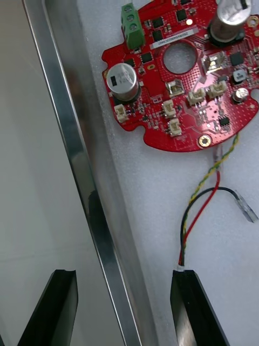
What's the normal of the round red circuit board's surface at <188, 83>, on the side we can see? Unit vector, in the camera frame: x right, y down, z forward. x=-0.14, y=0.04, z=-0.99
